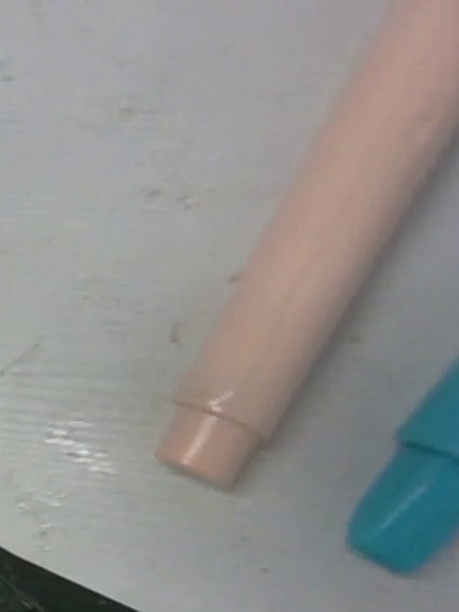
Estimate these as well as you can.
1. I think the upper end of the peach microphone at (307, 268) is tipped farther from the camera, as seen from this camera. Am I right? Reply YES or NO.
YES
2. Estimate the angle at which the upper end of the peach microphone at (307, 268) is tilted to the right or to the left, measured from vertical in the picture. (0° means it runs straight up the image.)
Right by 28°.
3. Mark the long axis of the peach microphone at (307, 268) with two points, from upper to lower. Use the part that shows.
(453, 0) and (198, 479)
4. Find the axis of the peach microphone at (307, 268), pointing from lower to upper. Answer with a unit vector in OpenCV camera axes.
(0.36, -0.90, 0.23)
